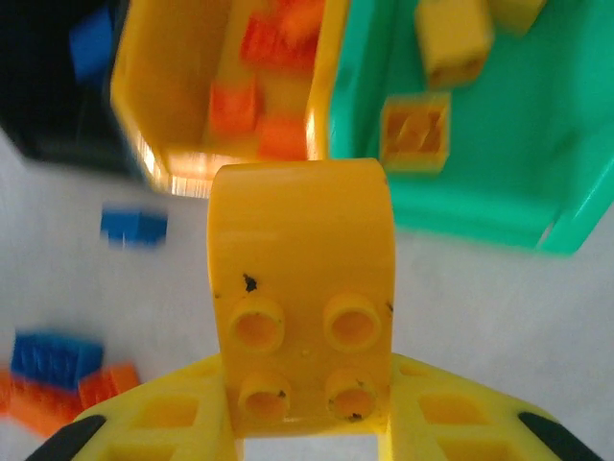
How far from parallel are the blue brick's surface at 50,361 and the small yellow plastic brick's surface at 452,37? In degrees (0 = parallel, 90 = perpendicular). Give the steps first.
Normal (right, down, forward): x=-0.23, y=-0.15, z=-0.96
Other normal: x=-0.22, y=-0.10, z=-0.97
Result: 3°
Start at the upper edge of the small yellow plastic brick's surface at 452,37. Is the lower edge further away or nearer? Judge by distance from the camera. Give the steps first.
Normal (right, down, forward): x=-0.22, y=-0.10, z=-0.97
Result: nearer
